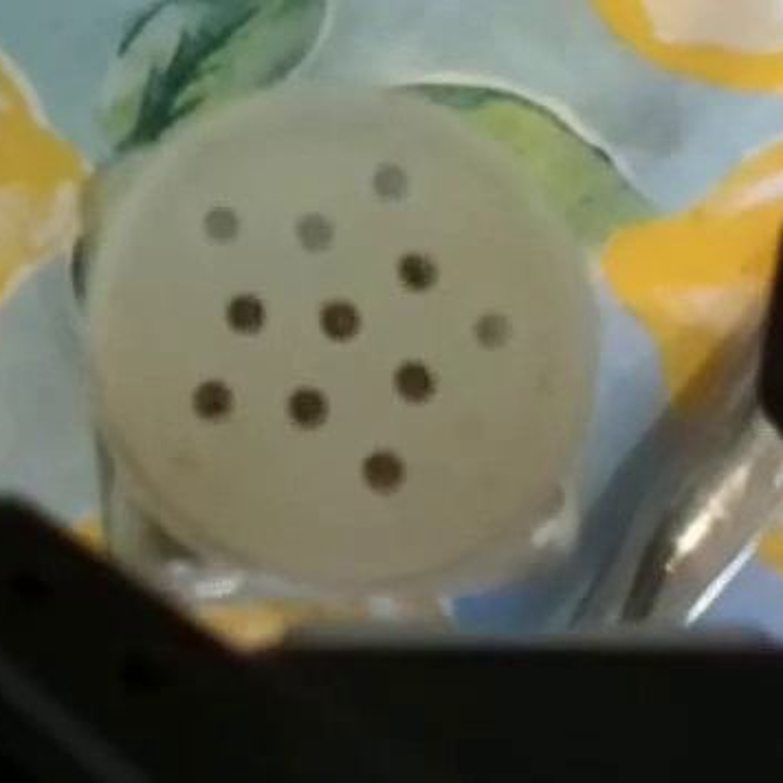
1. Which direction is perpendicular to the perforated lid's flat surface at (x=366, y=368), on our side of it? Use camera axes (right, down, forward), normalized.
(0.07, -0.10, -0.99)
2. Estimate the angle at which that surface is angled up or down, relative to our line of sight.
Up by 6 degrees.
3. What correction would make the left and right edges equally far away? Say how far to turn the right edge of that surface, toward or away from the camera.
Turn it toward the camera by 3 degrees.
